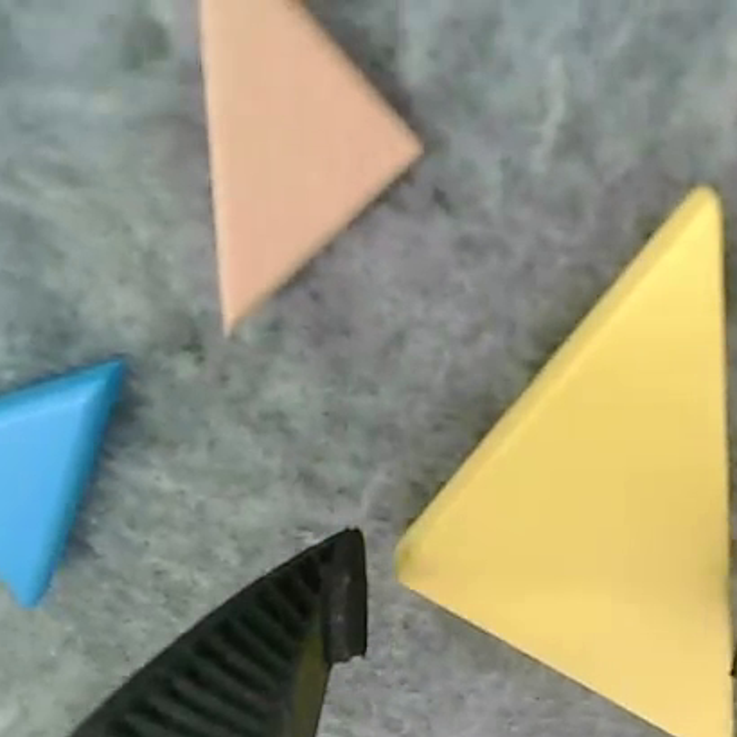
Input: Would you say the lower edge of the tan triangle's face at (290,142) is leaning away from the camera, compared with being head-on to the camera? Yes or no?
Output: yes
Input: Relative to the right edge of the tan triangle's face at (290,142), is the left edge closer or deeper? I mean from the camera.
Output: deeper
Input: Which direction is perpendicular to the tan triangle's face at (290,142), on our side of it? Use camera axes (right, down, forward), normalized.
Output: [-0.18, 0.40, -0.90]
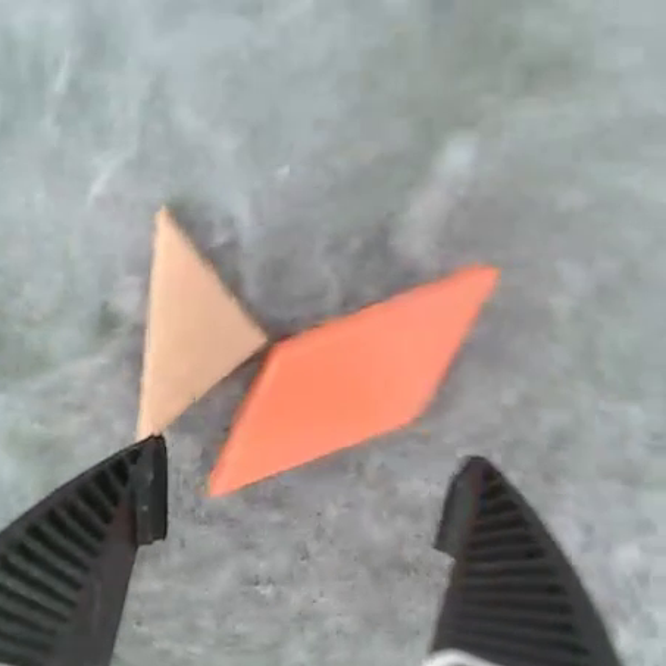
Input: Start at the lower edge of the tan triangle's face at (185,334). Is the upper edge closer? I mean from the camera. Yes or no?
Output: yes
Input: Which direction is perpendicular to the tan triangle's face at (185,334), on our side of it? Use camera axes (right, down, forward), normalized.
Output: [0.17, 0.21, -0.96]
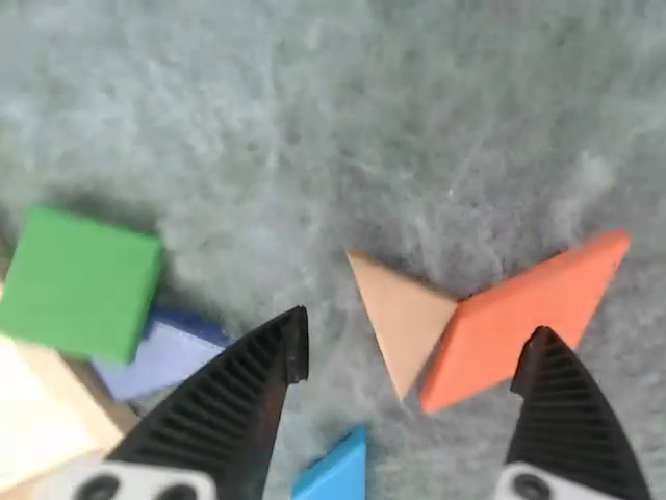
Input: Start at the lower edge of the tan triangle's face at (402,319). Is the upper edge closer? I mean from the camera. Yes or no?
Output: yes
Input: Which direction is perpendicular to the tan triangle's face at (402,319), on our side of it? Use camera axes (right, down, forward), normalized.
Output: [-0.12, 0.36, -0.93]
